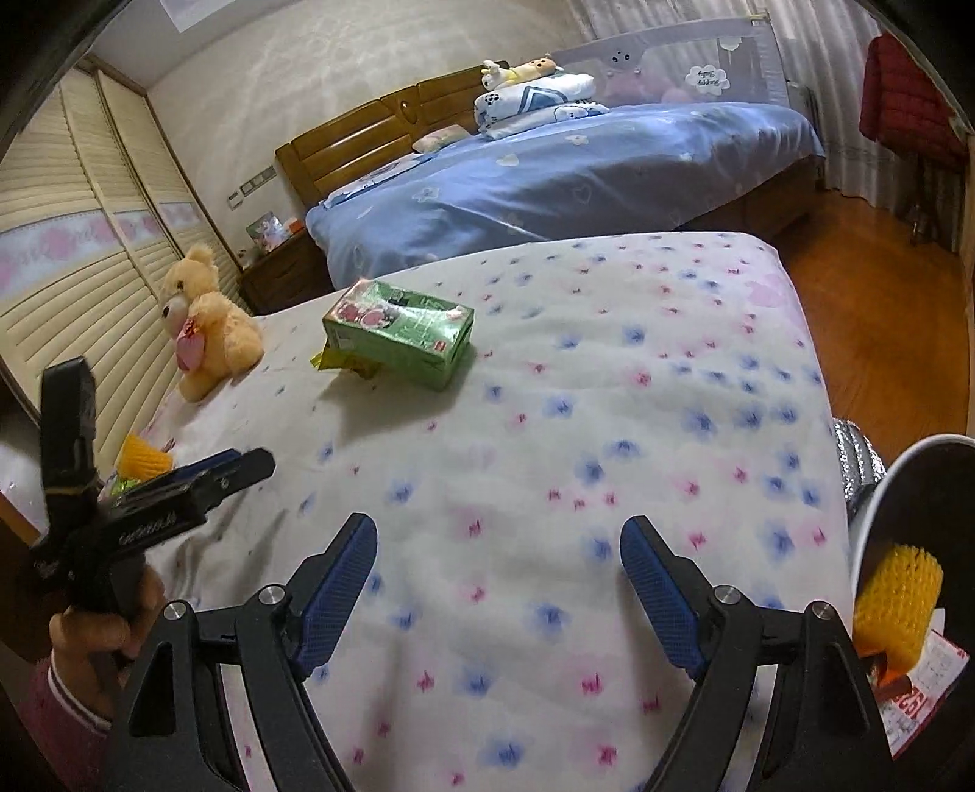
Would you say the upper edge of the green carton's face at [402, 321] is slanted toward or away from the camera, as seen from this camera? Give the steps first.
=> Normal (right, down, forward): [0.16, -0.57, -0.81]
Result: away from the camera
